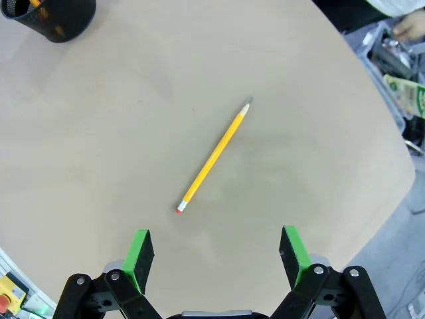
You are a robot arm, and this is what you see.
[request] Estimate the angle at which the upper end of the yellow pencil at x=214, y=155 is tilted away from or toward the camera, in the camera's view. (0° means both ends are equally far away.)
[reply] toward by 3 deg
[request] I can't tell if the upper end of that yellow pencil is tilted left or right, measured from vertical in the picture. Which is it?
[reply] right
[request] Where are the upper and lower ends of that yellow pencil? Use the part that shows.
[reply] x=252, y=98 and x=177, y=213
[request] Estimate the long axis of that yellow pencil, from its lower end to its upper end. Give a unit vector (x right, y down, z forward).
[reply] [0.55, -0.83, -0.07]
